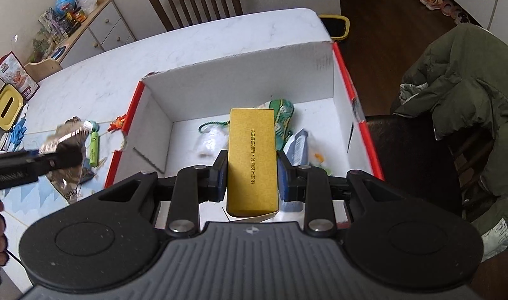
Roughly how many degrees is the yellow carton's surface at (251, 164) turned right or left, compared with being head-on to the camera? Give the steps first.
Normal (right, down, forward): [0.04, -0.36, -0.93]
Result: Right by 2°.
